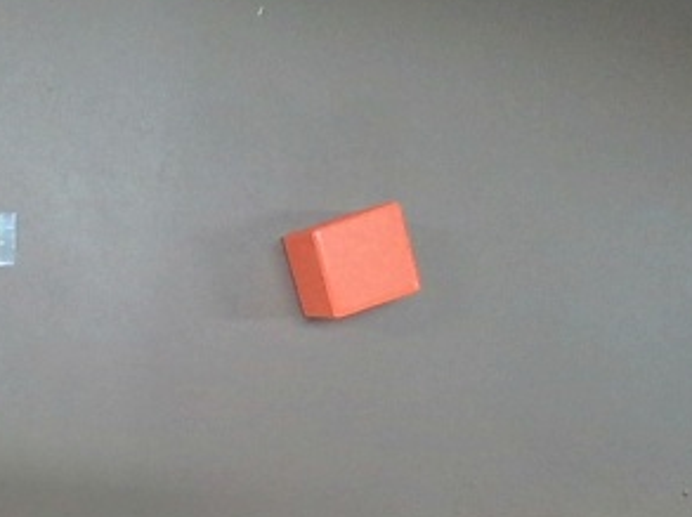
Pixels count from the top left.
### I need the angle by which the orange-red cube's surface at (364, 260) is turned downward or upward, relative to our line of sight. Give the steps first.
Normal (right, down, forward): [0.31, -0.01, -0.95]
Result: 0°

